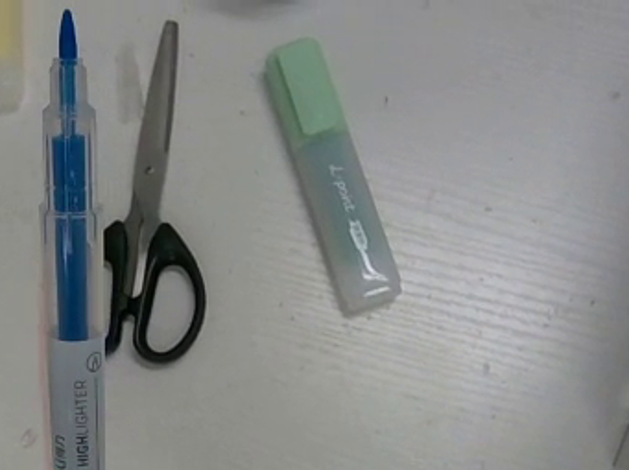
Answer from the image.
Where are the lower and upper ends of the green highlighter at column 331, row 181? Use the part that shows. column 373, row 307 and column 285, row 45
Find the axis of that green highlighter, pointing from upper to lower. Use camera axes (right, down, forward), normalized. x=0.33, y=0.91, z=-0.24
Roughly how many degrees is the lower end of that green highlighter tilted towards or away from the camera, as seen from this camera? towards by 18 deg
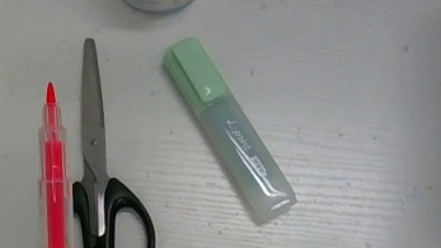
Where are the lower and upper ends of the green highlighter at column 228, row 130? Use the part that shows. column 280, row 216 and column 176, row 43
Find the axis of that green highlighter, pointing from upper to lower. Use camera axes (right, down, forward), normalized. x=0.51, y=0.83, z=-0.23
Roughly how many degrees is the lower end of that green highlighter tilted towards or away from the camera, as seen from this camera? towards by 12 deg
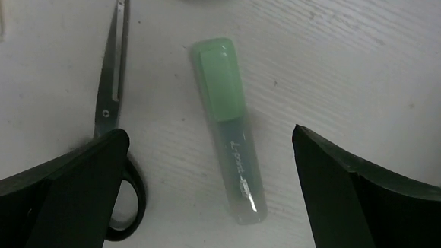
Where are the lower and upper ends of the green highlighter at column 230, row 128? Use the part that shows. column 252, row 223 and column 210, row 39
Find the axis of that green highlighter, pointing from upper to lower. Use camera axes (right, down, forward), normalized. x=0.21, y=0.89, z=0.41
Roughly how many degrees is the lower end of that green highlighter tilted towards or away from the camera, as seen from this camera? away by 28 deg
